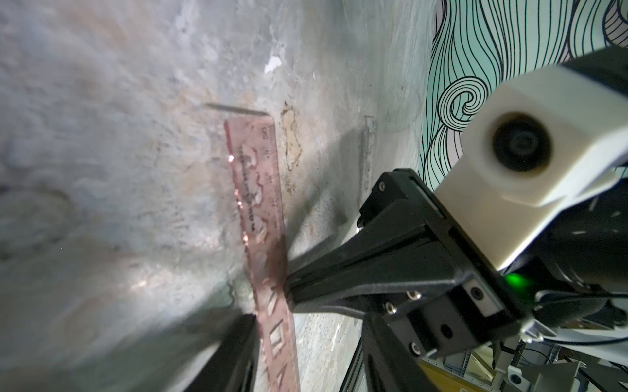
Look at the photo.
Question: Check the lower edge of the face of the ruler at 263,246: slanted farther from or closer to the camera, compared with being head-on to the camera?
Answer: farther from the camera

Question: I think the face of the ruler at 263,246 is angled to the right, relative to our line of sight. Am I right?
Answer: yes

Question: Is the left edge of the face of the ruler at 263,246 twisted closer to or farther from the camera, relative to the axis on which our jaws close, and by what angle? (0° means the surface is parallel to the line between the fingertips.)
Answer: 58° closer to the camera

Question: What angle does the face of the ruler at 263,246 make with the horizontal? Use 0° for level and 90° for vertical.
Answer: 0°

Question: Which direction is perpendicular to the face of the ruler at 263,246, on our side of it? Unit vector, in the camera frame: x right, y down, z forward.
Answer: (0.86, 0.14, -0.50)

